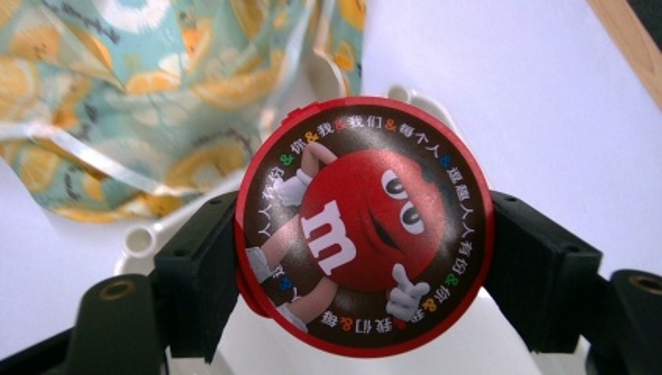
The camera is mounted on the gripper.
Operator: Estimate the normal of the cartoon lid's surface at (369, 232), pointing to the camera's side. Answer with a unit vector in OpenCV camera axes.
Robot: [0.00, -0.05, -1.00]
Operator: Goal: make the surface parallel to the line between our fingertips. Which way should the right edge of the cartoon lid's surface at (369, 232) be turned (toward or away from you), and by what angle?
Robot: 0°
